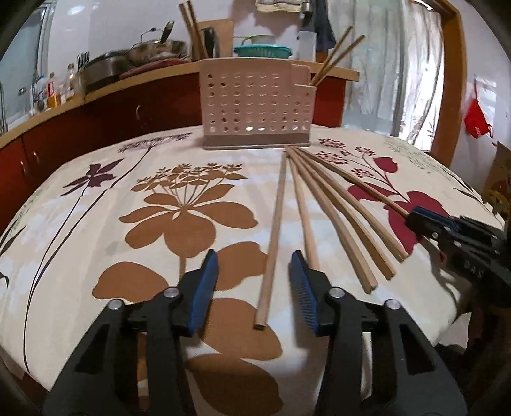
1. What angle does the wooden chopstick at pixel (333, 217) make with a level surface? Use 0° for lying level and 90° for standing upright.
0°
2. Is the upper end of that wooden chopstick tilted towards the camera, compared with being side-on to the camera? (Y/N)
N
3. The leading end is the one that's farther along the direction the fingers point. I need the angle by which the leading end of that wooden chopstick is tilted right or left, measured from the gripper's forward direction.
Left by 6°
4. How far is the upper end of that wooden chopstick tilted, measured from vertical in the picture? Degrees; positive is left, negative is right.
31
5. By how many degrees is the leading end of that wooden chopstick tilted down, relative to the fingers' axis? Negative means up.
-21
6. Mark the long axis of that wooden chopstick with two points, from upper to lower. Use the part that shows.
(286, 147) and (373, 290)
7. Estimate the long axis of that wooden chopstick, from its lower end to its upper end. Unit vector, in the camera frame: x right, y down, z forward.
[-0.11, -0.60, 0.79]
